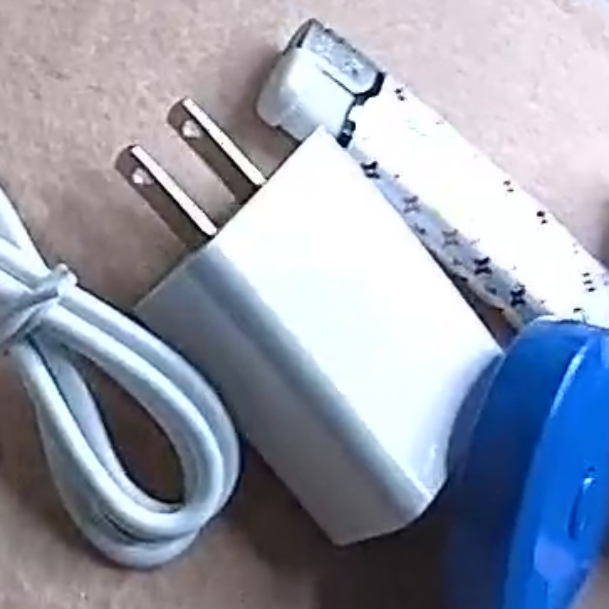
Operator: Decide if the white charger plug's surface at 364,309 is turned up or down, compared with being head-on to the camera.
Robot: up
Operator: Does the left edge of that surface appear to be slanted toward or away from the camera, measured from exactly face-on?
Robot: toward
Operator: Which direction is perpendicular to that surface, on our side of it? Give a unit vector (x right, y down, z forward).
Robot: x=0.52, y=-0.31, z=-0.79
